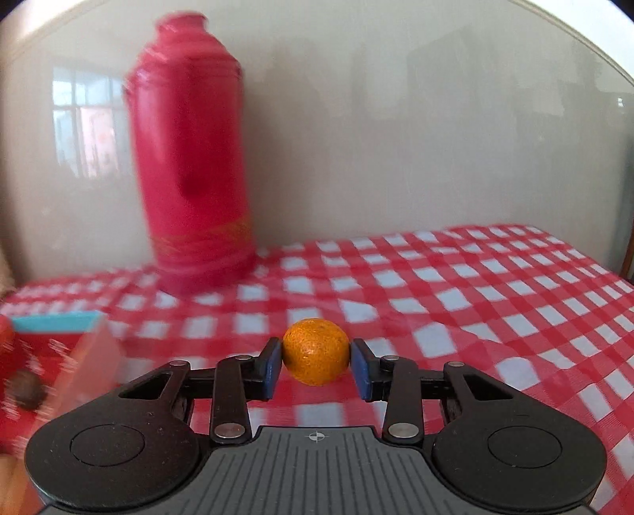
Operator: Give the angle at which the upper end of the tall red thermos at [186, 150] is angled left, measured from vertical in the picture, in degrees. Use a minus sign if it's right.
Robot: 6
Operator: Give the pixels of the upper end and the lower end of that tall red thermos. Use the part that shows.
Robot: [181, 12] and [211, 291]
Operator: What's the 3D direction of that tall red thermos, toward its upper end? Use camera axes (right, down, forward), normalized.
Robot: [-0.03, -0.91, -0.42]
